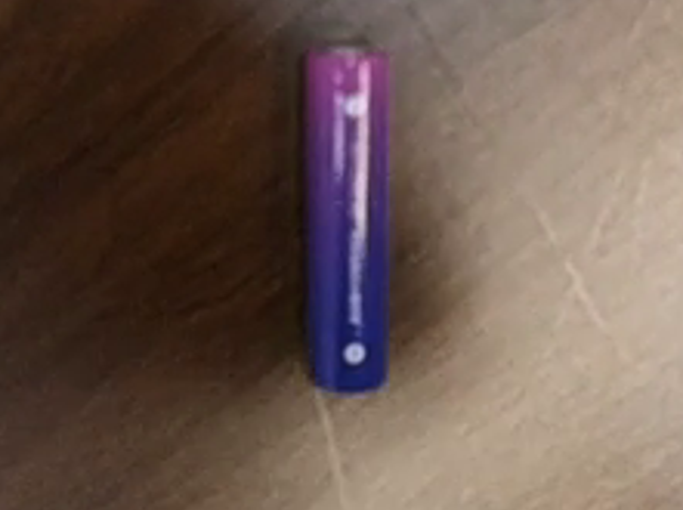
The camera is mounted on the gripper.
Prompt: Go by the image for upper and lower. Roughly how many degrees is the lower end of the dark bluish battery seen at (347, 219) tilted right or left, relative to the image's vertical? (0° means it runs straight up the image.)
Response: 0°.

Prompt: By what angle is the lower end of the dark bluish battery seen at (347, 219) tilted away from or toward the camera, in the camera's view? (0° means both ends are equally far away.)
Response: 16° away.

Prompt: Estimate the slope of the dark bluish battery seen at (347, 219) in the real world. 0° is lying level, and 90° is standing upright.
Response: 0°.

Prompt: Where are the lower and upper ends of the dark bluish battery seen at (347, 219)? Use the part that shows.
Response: (347, 391) and (347, 47)

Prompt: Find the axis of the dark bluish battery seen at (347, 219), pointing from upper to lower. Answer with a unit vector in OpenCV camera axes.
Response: [0.00, 0.95, 0.31]

